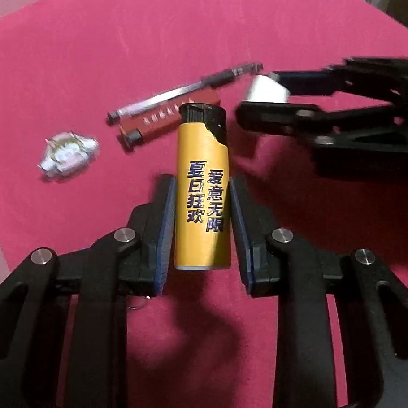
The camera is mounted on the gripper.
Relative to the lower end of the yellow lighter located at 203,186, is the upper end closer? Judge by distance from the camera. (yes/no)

no

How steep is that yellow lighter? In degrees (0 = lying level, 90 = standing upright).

12°

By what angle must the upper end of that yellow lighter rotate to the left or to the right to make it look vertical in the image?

turn it 2° right

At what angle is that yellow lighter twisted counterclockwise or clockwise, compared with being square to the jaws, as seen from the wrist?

2° CCW

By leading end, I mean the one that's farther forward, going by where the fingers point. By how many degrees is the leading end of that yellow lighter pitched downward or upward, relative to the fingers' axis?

48° up

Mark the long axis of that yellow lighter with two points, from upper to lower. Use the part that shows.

200,103 and 205,270

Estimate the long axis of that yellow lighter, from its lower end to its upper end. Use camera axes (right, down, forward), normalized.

[-0.03, -0.99, 0.16]

